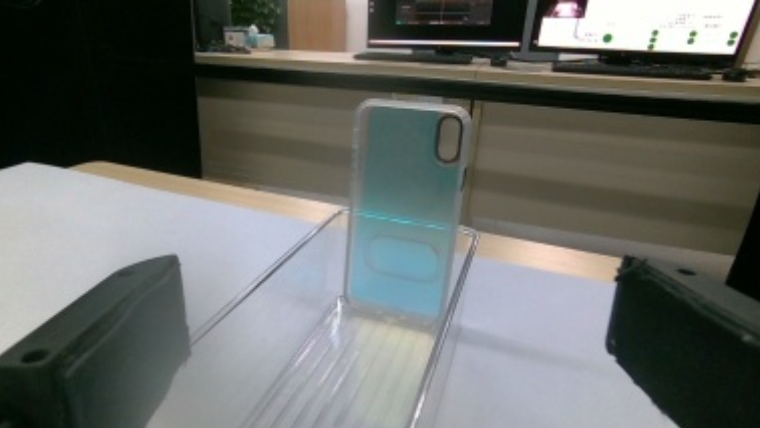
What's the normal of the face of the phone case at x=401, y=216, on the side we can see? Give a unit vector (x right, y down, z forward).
(-0.26, 0.32, -0.91)
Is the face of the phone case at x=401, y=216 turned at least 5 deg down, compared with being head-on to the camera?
Yes
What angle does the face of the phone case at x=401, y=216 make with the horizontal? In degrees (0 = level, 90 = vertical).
85 deg
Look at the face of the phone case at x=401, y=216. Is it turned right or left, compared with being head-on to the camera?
Left
